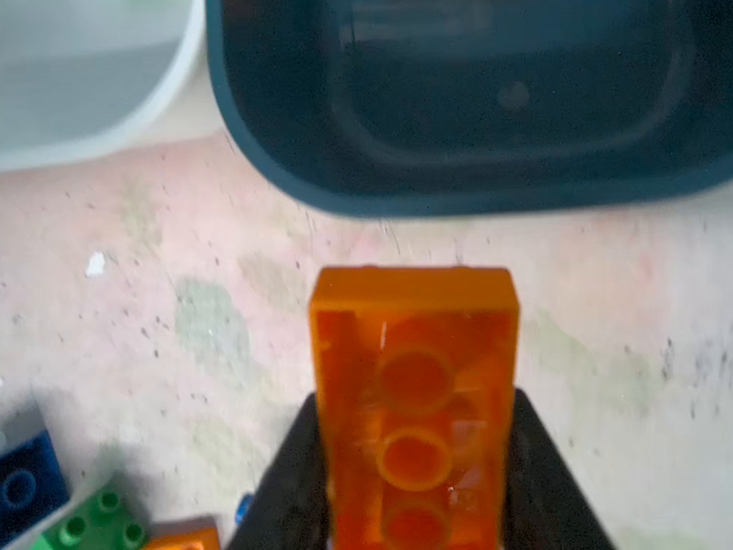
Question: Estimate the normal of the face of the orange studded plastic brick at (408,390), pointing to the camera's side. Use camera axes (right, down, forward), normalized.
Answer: x=0.00, y=0.49, z=-0.87

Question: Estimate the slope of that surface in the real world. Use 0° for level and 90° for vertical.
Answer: 25 degrees.

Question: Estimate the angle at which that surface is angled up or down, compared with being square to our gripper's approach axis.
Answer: 12 degrees up.

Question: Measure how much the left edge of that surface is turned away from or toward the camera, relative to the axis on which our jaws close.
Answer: 4 degrees toward.

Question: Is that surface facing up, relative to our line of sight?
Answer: No.

